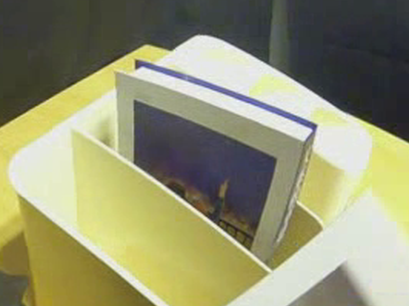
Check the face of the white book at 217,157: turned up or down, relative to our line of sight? Down
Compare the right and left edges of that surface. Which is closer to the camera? The right edge
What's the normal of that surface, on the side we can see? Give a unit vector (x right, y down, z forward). (-0.50, 0.46, -0.73)
